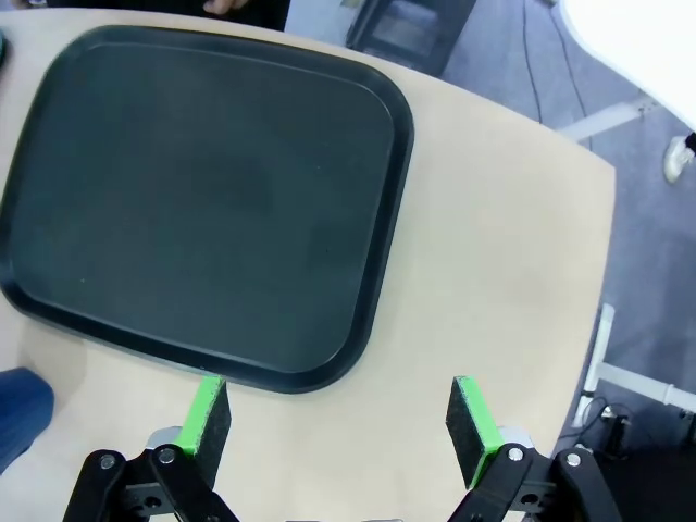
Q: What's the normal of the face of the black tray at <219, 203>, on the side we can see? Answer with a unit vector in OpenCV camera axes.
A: x=0.13, y=-0.01, z=-0.99
